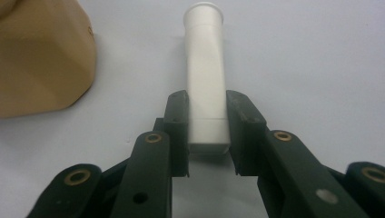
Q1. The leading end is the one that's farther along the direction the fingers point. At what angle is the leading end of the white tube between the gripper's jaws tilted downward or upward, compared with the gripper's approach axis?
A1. up by 49°

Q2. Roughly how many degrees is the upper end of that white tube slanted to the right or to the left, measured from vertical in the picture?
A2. left by 4°

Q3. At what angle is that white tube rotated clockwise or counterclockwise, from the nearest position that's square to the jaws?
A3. CCW by 3°

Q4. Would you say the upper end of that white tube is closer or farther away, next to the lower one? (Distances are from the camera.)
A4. farther away

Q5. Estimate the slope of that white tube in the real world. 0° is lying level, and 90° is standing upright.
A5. 5°

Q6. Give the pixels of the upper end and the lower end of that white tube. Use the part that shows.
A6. (199,3) and (210,153)

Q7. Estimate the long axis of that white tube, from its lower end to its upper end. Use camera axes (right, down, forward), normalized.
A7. x=-0.04, y=-0.92, z=0.40

